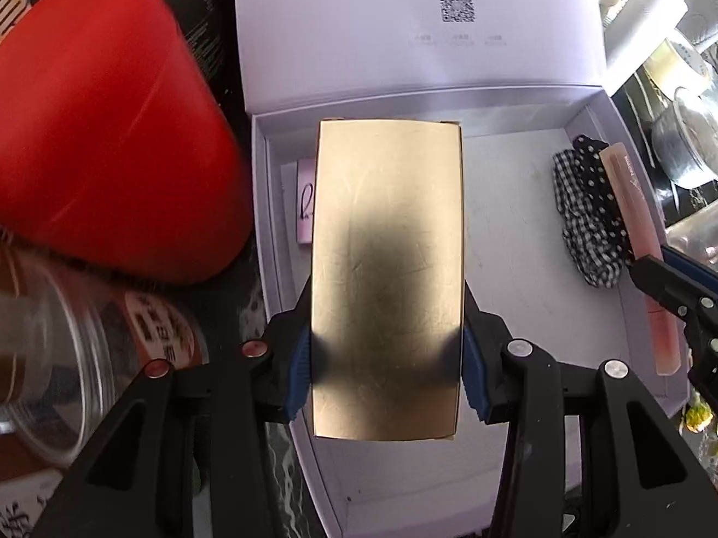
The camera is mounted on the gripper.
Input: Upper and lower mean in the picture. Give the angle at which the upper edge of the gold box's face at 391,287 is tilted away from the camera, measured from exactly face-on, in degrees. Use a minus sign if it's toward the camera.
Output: -6
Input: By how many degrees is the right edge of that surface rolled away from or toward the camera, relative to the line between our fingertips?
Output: 1° away
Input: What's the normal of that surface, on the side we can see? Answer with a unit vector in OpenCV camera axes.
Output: [-0.03, 0.05, -1.00]
